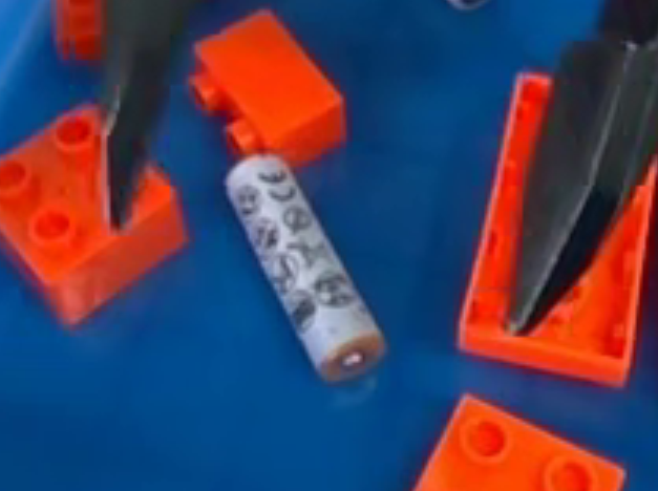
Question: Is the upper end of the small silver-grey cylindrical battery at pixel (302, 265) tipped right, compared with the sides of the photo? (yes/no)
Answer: no

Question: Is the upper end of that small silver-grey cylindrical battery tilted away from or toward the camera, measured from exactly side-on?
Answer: away

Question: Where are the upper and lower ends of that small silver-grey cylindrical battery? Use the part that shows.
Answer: (246, 158) and (359, 374)

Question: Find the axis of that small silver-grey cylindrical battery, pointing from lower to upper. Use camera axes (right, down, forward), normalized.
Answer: x=-0.43, y=-0.79, z=0.44

